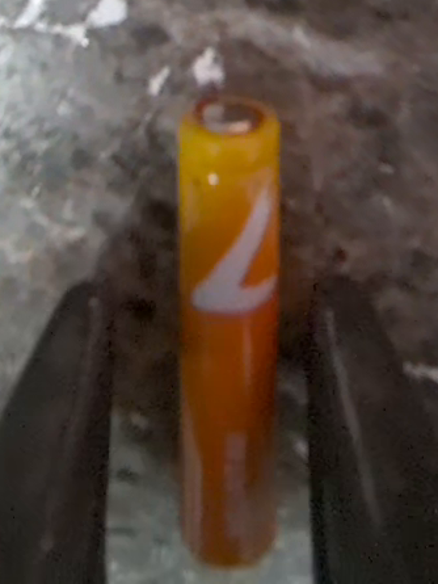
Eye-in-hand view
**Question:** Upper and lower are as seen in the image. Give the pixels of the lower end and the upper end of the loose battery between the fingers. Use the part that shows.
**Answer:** (229, 566) and (231, 99)

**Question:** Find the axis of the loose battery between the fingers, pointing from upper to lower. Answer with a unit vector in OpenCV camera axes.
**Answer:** [-0.01, 0.81, 0.58]

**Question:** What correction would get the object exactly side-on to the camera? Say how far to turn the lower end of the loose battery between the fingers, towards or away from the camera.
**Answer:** Turn it 38 degrees towards the camera

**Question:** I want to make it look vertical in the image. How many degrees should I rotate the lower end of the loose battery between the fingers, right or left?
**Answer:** 0 degrees

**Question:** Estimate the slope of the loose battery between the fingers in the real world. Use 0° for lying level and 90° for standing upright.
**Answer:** 3 degrees

